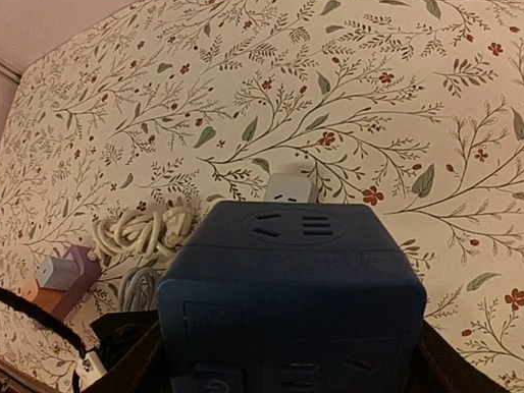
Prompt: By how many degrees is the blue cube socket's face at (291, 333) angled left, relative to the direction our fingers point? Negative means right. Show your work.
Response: Normal (right, down, forward): [-0.08, 0.21, -0.97]
Fingers: [0.05, -0.54, 0.84]
Result: 1

